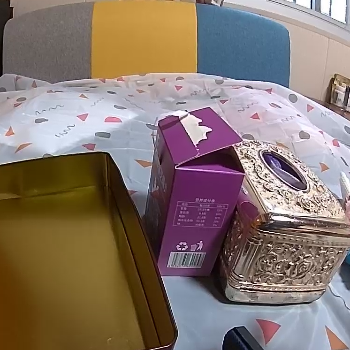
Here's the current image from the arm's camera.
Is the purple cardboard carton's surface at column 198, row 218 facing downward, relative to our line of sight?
yes
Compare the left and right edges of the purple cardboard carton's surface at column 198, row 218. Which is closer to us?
left
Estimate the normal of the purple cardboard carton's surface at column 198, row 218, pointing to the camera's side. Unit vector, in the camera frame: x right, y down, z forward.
x=0.20, y=0.47, z=-0.86
